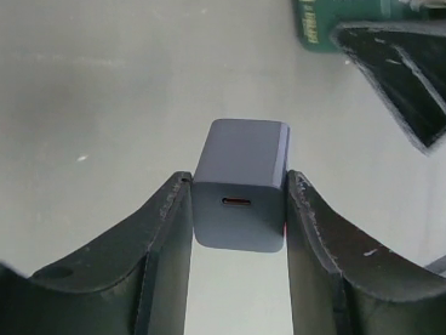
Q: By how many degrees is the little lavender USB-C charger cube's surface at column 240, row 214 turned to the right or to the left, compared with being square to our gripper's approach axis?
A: left by 10°
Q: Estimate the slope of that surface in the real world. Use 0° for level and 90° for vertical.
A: 56°
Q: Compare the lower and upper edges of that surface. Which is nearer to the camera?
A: upper
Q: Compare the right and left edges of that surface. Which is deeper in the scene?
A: left
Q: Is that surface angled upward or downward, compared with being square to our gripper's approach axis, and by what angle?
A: up by 17°
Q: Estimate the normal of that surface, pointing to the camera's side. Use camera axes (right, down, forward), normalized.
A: (-0.20, 0.61, -0.77)
